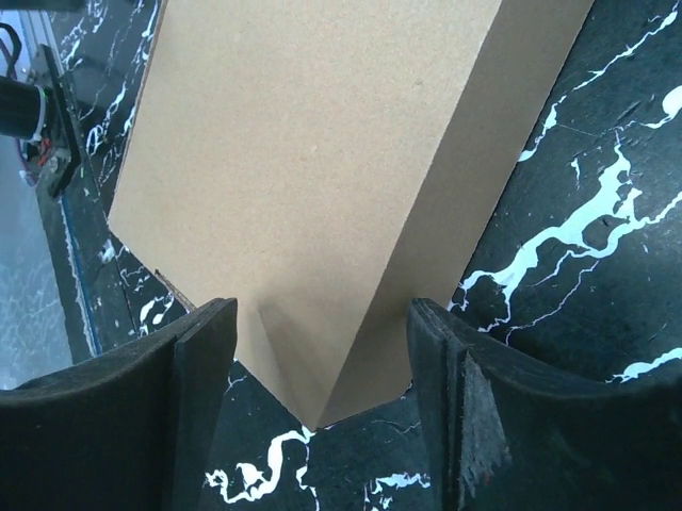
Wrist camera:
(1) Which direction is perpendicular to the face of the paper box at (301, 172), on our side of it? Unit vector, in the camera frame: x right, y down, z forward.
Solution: (-0.59, -0.05, -0.80)
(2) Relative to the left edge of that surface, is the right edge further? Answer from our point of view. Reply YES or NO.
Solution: NO
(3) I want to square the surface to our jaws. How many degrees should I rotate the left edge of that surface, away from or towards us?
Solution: turn it towards us by 38°
